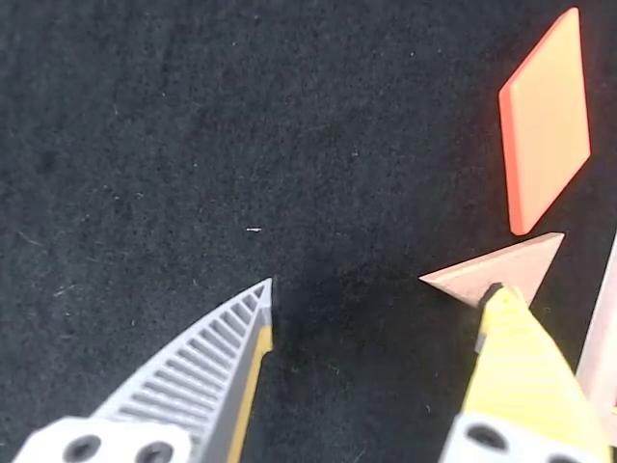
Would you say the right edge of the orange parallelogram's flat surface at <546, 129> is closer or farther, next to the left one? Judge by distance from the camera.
farther
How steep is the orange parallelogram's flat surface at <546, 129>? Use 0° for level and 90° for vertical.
7°
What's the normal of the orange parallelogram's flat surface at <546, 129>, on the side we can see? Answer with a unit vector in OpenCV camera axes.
x=0.19, y=0.06, z=-0.98
